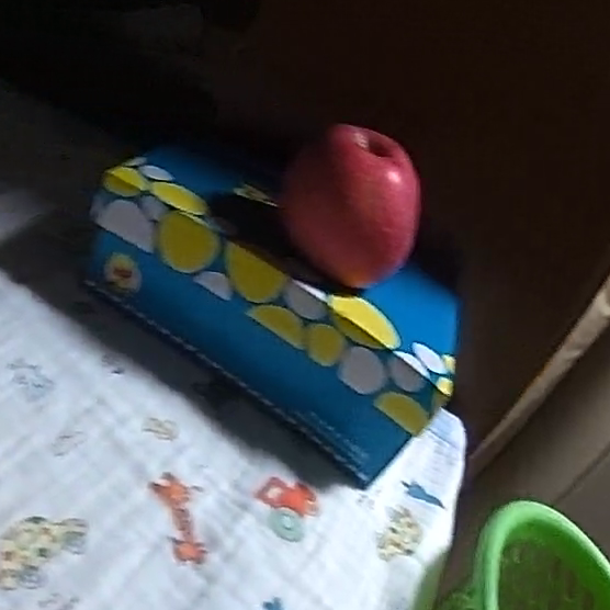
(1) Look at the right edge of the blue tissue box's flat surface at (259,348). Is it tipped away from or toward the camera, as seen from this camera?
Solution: Toward.
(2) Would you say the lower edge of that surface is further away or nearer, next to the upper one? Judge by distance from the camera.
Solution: Further away.
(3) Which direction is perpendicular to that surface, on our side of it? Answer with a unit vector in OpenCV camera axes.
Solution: (-0.32, 0.48, -0.82)
